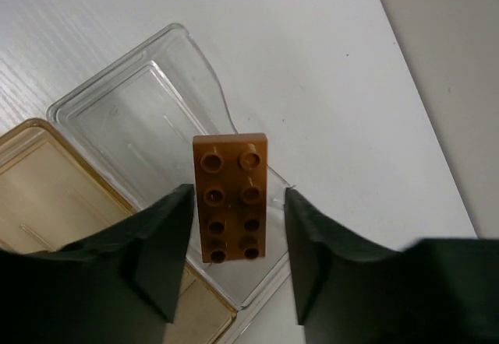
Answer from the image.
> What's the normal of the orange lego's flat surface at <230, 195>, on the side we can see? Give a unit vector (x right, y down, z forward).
x=0.09, y=0.40, z=-0.91
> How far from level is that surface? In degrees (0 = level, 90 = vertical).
29°.
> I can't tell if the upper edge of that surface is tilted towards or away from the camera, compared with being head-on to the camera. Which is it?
Towards the camera.
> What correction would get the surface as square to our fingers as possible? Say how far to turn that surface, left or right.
Turn it left by 7°.
